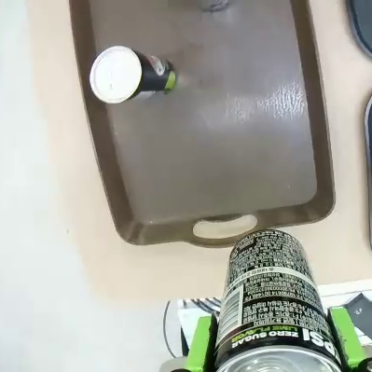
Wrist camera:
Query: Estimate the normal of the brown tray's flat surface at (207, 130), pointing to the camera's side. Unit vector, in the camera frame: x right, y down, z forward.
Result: [-0.21, 0.27, -0.94]
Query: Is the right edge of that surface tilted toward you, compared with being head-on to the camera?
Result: yes
